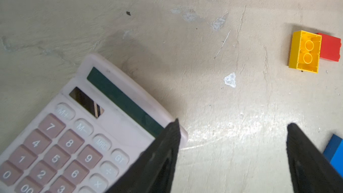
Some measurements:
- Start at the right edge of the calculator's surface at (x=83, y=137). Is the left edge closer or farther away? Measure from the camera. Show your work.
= Normal (right, down, forward): (-0.19, 0.30, -0.94)
Result: Farther away.
